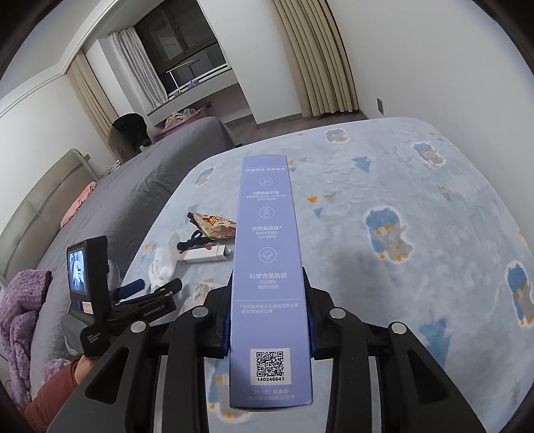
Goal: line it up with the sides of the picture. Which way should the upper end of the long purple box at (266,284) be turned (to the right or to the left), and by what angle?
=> Turn it 2 deg to the right
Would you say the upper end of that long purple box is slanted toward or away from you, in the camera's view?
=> Away from me
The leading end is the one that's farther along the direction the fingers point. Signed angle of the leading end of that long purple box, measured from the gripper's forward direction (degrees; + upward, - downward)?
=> 37
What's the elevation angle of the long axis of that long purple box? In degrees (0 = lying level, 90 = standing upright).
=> 7 deg
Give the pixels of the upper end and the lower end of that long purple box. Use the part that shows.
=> (262,155) and (271,410)
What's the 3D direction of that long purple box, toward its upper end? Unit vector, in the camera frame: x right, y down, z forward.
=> [-0.03, -0.75, 0.66]
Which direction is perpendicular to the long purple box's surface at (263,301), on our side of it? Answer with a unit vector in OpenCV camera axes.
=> [-0.02, -0.66, -0.75]
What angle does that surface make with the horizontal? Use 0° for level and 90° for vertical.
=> 19 deg
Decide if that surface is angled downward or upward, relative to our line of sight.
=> Upward
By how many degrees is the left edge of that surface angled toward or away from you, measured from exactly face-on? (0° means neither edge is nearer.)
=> 2 deg away from me
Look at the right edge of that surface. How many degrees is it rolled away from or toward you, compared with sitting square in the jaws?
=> 1 deg toward me
